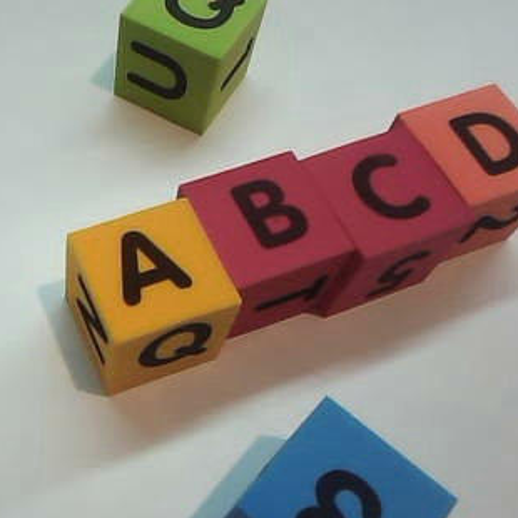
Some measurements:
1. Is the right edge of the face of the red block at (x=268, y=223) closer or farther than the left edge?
farther
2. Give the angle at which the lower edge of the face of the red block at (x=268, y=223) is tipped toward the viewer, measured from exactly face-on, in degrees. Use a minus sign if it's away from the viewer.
35
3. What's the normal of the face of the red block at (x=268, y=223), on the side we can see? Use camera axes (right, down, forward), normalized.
x=0.23, y=-0.52, z=-0.82
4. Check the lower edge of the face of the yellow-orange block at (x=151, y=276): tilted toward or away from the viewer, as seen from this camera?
toward the viewer
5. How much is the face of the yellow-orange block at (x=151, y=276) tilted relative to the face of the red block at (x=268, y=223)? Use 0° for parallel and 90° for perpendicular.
0 deg
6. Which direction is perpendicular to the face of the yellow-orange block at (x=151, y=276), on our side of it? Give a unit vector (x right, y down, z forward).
x=0.23, y=-0.52, z=-0.82
